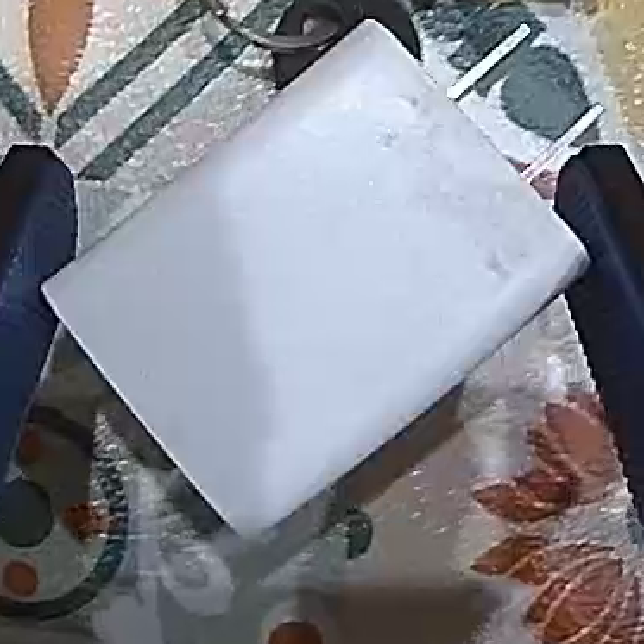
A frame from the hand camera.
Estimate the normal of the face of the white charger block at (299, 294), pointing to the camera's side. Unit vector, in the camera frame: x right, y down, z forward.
[0.00, -0.04, -1.00]
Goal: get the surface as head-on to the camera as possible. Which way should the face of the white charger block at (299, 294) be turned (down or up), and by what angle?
turn it 4° down
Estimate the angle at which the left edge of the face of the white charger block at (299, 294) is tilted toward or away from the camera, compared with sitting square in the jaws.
1° away from the camera
